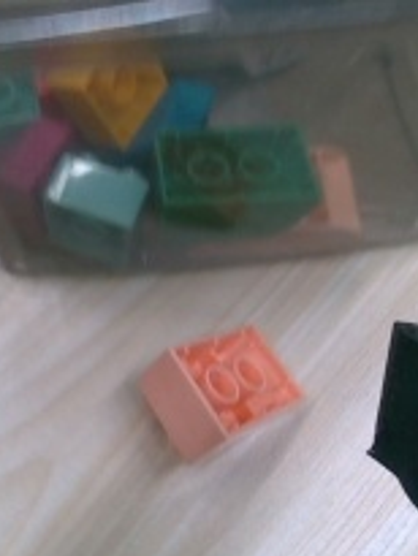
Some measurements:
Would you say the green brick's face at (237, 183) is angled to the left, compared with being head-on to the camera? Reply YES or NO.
NO
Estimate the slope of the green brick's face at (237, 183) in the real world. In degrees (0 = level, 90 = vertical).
84°.
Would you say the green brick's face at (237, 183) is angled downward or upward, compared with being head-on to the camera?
Down.
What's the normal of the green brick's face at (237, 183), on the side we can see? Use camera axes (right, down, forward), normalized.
[0.15, 0.93, -0.33]
